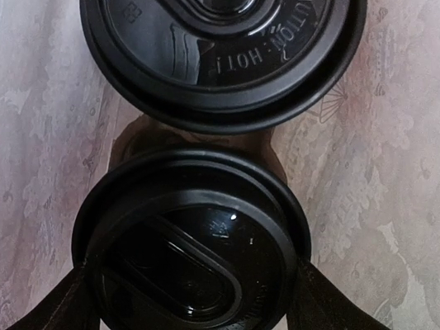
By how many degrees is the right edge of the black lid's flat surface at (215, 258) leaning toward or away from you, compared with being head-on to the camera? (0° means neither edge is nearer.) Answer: toward by 4 deg
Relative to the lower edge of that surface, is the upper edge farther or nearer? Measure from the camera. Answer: nearer
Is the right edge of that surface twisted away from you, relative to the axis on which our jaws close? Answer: no
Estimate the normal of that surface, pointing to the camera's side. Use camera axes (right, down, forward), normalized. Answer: x=-0.04, y=0.24, z=-0.97
